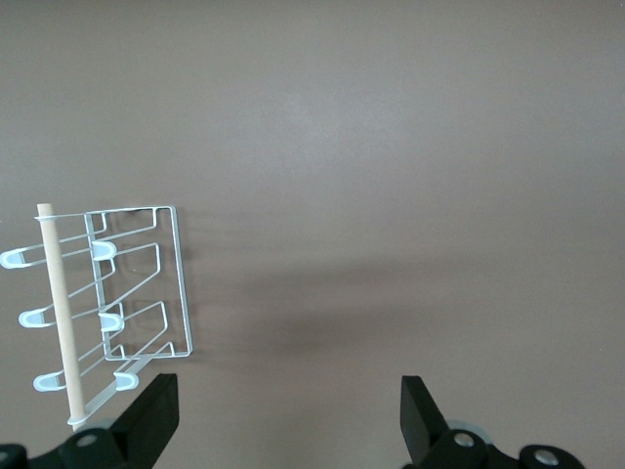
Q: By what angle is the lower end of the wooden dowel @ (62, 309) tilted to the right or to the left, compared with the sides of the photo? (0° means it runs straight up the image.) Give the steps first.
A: Ends: lower (79, 419); upper (45, 203)
Result: 9 degrees right.
